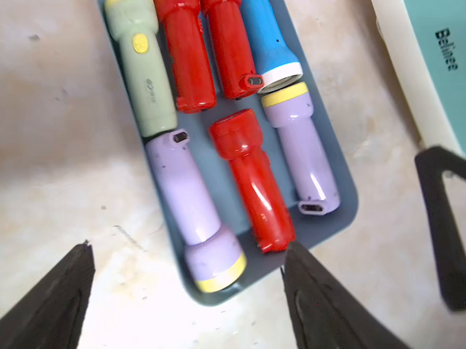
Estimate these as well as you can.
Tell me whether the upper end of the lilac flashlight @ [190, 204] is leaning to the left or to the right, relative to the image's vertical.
left
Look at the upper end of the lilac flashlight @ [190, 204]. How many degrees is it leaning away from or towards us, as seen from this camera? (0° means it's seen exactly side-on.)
towards by 11°
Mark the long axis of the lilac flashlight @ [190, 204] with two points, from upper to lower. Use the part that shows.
[160, 135] and [226, 287]
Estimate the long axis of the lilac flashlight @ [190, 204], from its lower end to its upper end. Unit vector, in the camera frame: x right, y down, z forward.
[-0.42, -0.90, -0.15]
